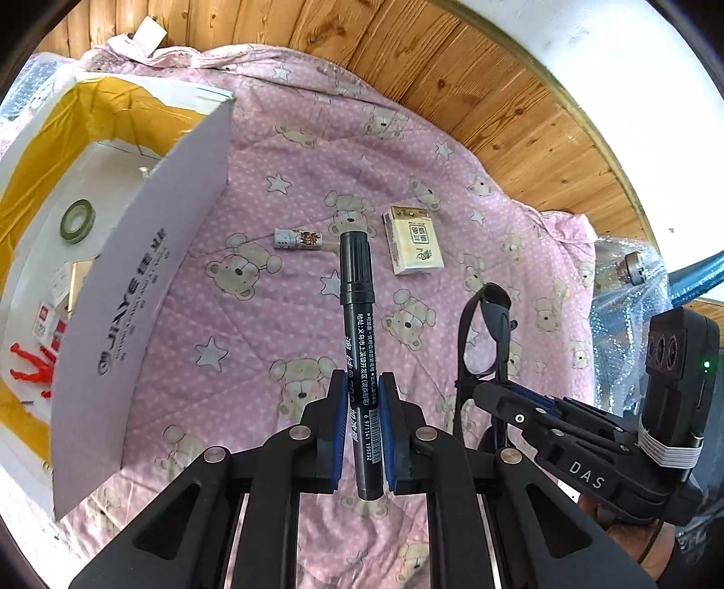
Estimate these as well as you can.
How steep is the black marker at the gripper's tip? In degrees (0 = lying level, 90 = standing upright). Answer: 9 degrees
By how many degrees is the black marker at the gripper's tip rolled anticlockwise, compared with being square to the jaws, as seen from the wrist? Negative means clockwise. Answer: 5
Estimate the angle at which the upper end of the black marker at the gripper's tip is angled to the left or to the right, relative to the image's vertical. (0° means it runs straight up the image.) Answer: to the left by 4 degrees
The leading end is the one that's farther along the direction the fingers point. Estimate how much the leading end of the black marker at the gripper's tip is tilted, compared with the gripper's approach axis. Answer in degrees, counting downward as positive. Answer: -71
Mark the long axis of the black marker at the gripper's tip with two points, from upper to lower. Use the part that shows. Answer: x=352, y=230 and x=372, y=500
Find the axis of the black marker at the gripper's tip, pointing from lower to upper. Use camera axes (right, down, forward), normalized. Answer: [-0.07, -0.99, 0.10]
